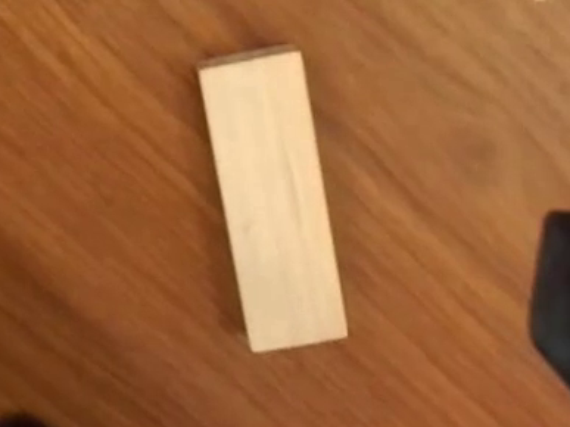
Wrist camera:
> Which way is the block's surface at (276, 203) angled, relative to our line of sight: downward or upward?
down
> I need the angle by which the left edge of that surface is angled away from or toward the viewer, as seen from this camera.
5 degrees toward
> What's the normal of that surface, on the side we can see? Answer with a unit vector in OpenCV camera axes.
[0.09, 0.28, -0.96]
